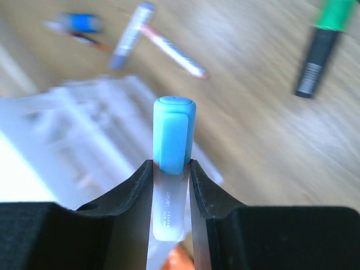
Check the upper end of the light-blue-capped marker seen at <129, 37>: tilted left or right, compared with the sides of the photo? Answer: Right
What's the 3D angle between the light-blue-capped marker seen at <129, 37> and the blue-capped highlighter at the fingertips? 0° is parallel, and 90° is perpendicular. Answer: 37°
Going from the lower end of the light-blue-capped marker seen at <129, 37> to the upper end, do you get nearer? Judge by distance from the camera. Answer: Yes
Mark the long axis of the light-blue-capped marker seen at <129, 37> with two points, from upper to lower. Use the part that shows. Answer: <149, 2> and <112, 69>
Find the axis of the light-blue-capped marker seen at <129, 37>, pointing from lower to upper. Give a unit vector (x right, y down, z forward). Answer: (0.58, -0.58, -0.57)
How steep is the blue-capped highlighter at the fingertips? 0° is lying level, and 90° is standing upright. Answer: 1°
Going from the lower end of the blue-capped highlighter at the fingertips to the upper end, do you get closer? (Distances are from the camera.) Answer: Yes
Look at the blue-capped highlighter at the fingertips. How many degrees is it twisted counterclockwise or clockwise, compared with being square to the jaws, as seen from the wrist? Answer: Clockwise by 4°
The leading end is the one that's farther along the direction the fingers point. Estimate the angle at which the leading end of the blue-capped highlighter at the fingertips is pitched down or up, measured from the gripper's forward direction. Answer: Up by 65°
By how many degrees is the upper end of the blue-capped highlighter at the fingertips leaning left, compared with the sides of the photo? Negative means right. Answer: -3
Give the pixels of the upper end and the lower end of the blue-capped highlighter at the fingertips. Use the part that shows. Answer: <174, 96> and <167, 241>
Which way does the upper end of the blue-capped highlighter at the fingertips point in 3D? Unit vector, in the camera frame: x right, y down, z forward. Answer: (0.06, -0.91, -0.41)
